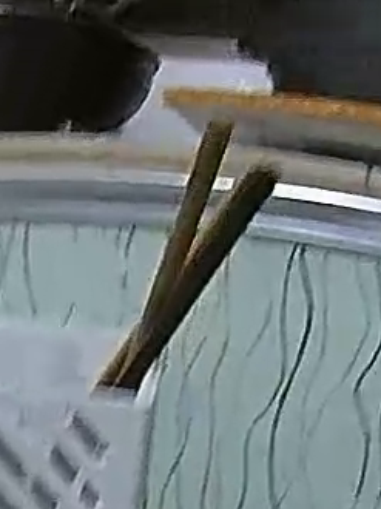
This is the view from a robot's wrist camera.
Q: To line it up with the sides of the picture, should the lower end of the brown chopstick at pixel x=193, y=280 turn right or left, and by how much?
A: Turn it 34 degrees right
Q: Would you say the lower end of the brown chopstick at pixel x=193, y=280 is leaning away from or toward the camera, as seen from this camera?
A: Away from the camera
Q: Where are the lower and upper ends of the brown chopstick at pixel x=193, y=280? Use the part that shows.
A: x=117, y=397 and x=270, y=166
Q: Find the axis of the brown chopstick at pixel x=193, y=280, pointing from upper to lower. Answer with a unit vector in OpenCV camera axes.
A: x=-0.49, y=0.79, z=0.36
